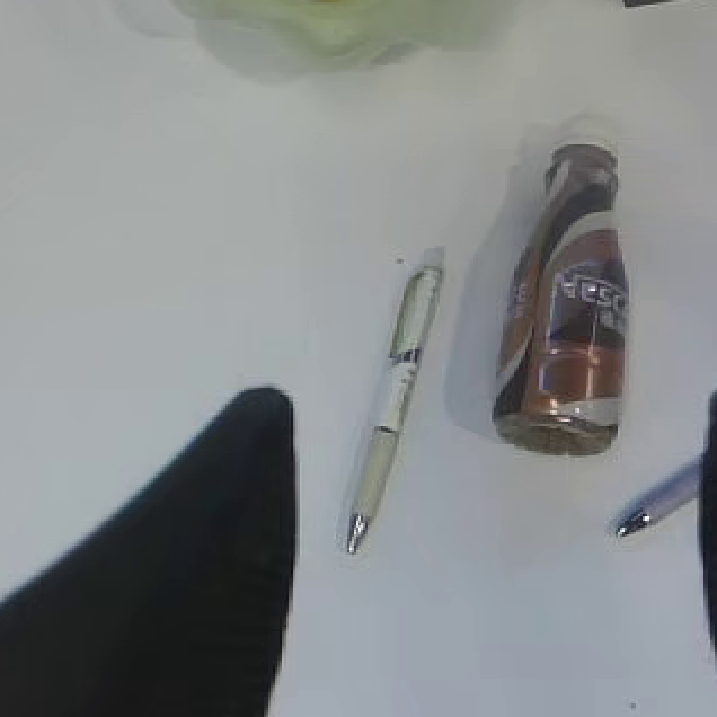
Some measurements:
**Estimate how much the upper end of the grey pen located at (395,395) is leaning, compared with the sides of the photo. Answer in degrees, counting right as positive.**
14

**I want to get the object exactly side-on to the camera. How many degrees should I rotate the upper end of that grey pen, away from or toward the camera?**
turn it toward the camera by 16°

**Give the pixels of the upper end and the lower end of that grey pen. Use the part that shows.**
(432,247) and (354,555)

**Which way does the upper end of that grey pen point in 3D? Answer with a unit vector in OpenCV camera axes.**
(0.25, -0.93, 0.29)

